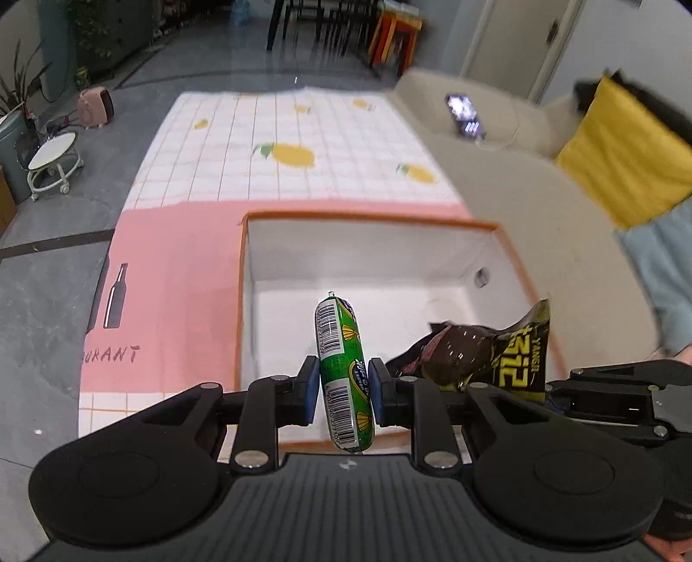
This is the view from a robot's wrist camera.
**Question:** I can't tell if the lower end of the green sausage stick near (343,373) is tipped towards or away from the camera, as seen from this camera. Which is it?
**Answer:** towards the camera

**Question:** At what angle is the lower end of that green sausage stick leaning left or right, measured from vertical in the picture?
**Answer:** right by 9 deg

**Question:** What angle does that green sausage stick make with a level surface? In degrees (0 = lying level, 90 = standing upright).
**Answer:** 6 deg

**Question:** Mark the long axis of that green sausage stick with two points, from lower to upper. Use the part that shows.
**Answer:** (356,452) and (330,292)

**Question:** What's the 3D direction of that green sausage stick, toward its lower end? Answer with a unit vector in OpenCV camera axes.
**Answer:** (0.16, 0.87, -0.47)

